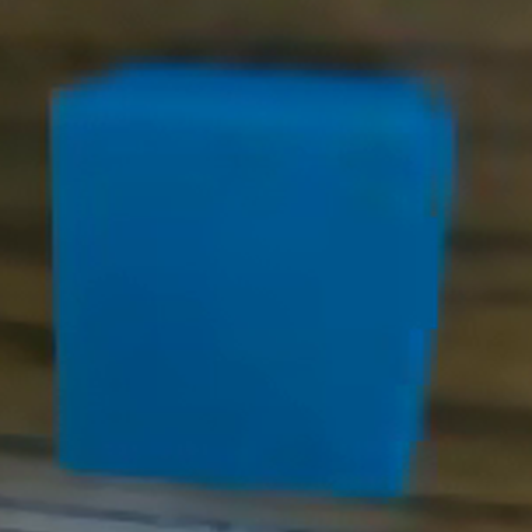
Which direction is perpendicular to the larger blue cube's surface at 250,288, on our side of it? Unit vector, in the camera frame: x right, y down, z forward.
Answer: [-0.09, 0.18, -0.98]
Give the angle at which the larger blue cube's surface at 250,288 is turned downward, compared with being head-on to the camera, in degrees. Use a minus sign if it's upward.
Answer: 11
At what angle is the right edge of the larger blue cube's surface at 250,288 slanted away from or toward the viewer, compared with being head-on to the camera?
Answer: 6° toward.
